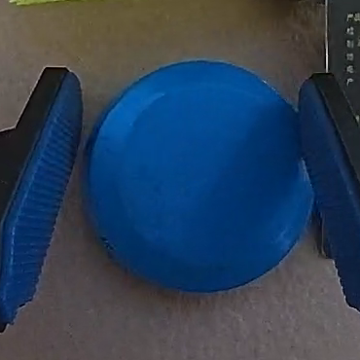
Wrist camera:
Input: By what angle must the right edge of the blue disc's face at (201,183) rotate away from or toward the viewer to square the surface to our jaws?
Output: turn it 7° toward the viewer
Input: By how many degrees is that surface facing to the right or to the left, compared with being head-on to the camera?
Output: 10° right
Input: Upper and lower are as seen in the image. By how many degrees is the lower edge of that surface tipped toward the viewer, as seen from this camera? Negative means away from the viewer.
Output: 0
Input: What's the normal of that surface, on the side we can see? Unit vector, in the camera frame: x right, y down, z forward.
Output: x=0.13, y=0.00, z=-0.99
